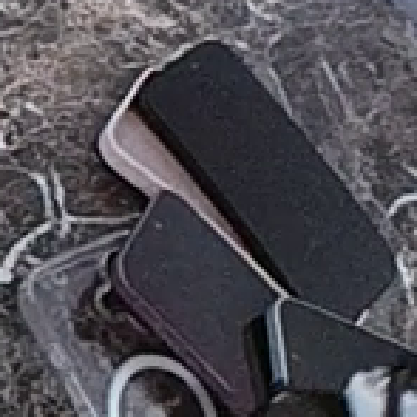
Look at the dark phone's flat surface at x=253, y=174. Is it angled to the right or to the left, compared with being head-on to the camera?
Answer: To the right.
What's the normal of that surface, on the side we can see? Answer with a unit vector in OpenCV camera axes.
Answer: x=0.45, y=-0.48, z=-0.76
